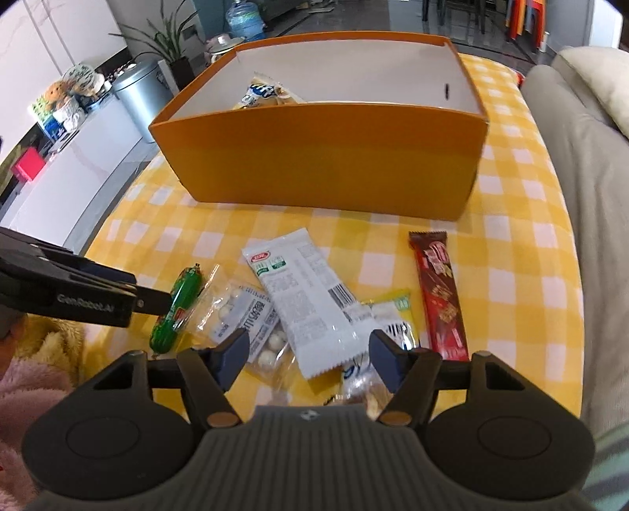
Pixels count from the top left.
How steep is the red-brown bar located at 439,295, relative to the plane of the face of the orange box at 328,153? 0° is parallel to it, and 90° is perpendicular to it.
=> 79 degrees.
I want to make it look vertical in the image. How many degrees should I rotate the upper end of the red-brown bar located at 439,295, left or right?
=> Turn it right by 9 degrees.
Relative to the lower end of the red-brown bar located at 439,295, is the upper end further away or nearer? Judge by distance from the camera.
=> Further away.
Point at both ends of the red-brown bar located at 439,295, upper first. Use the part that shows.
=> 426,227 and 448,364
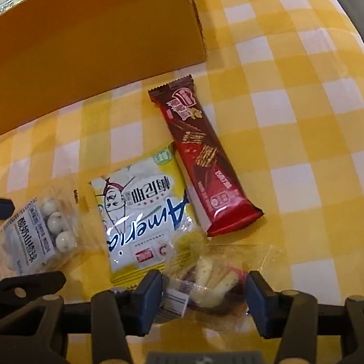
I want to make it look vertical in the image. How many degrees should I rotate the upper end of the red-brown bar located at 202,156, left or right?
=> Turn it right by 24 degrees.
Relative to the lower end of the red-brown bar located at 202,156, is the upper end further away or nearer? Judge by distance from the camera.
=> Further away.
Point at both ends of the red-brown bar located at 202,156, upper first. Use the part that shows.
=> 168,81 and 236,232
